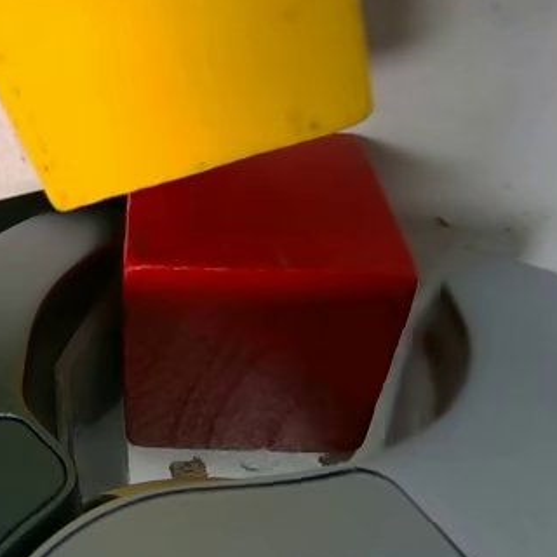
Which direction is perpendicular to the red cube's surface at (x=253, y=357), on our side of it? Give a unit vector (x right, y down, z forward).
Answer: (0.12, 0.59, -0.80)
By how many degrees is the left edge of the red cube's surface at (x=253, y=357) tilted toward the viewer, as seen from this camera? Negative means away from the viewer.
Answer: 6
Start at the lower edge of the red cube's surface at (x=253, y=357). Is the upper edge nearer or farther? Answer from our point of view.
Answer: nearer
